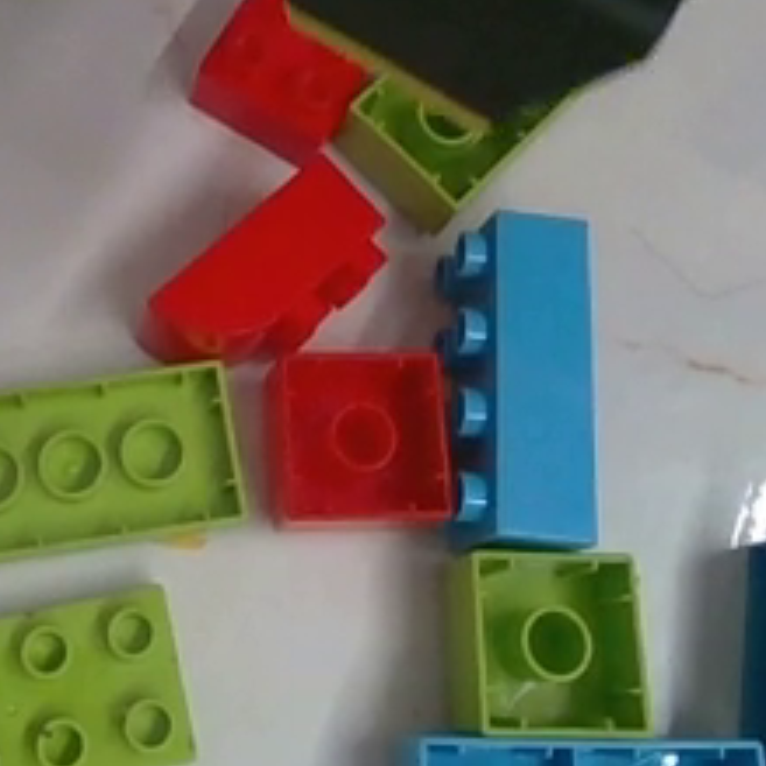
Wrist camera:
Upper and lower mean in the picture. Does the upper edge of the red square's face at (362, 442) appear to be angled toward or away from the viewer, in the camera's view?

Away.

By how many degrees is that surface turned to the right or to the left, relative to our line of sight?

Right by 10 degrees.

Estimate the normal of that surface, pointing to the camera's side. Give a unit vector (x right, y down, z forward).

(0.19, -0.21, -0.96)

